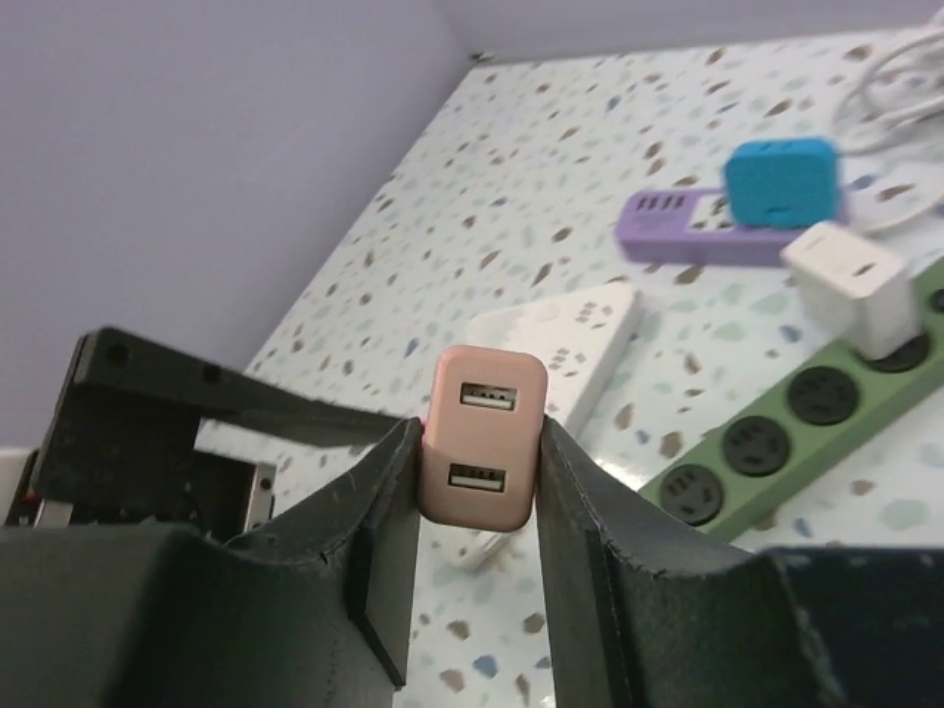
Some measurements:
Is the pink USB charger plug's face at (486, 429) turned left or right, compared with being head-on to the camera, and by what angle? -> 1 degree left.
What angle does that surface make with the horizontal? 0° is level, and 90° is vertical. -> 40 degrees.
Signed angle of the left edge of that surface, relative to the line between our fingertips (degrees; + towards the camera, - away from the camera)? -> -2
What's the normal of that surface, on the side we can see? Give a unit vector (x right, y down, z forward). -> (-0.05, -0.16, -0.99)
